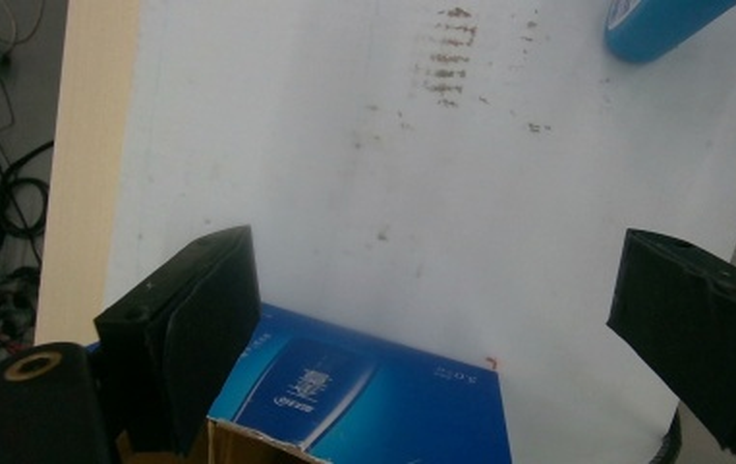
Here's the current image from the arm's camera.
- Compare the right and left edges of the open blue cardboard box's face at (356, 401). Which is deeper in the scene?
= right
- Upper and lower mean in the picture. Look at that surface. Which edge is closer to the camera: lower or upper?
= lower
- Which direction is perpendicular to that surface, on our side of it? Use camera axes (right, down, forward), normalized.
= [0.24, -0.96, -0.17]
